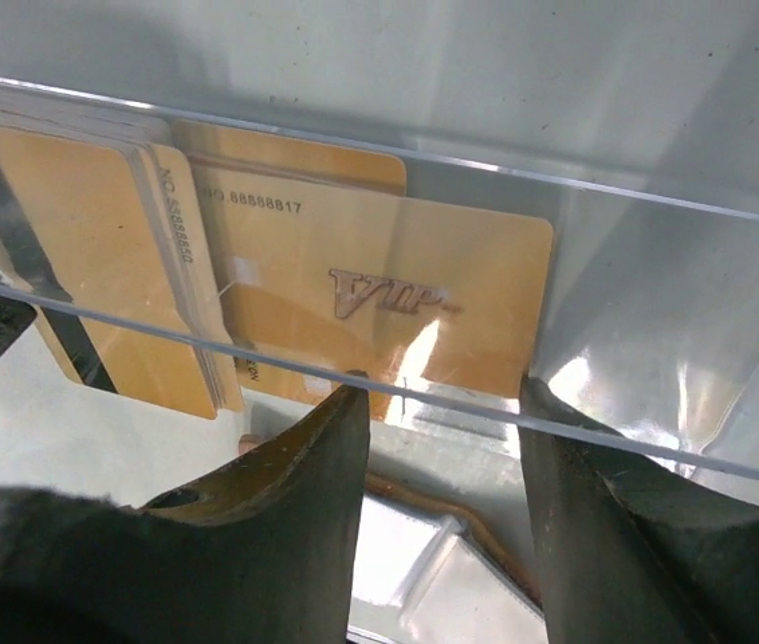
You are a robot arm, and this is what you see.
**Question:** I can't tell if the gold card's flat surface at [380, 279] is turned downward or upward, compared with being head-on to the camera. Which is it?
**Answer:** down

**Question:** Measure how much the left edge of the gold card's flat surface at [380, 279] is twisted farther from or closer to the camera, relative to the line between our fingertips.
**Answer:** 11° farther

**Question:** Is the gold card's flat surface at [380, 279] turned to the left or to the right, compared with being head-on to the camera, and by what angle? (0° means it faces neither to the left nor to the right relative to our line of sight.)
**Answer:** 19° left

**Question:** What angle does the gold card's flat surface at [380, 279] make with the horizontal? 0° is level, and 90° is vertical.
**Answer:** 9°

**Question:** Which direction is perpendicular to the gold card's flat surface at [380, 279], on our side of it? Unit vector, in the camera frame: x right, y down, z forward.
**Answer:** (-0.28, 0.54, -0.79)

